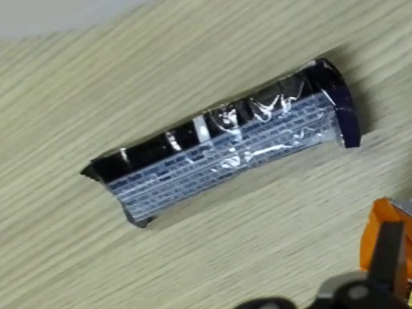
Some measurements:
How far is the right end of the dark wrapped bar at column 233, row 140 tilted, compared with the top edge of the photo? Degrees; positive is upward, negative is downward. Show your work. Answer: Ends: right column 348, row 88; left column 98, row 202
Result: 24
